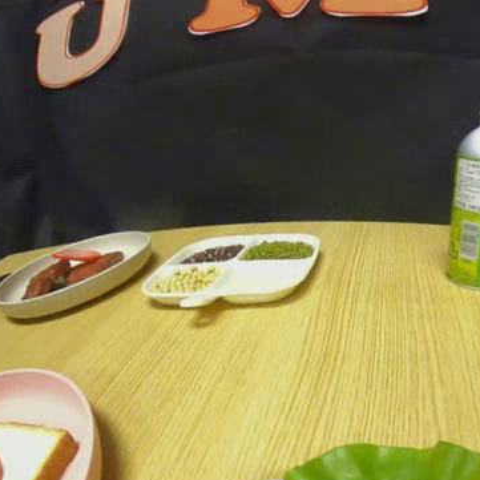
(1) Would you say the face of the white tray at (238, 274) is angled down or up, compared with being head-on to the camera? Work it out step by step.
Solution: Normal (right, down, forward): [-0.14, -0.94, -0.31]
Result: up
